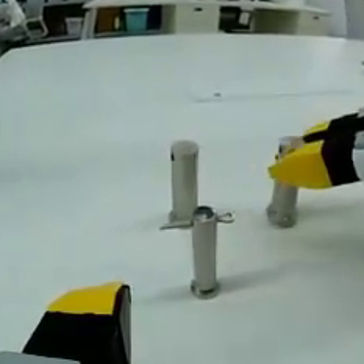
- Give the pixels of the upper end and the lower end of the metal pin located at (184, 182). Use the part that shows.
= (185, 141) and (184, 223)
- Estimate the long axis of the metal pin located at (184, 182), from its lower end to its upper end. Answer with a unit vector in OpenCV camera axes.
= (0.01, -0.83, -0.55)
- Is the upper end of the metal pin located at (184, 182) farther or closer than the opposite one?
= Closer.
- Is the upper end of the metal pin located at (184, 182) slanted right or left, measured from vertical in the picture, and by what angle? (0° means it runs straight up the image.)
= Right by 1 deg.
